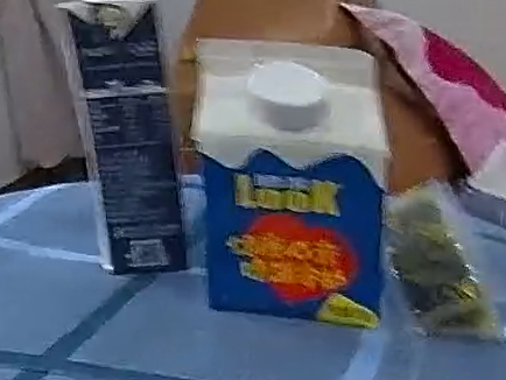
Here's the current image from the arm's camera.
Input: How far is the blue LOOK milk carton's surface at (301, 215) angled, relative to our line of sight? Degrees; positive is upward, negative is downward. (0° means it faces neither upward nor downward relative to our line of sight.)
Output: -16
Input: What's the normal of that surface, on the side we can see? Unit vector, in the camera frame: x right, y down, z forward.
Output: (-0.03, 0.24, -0.97)
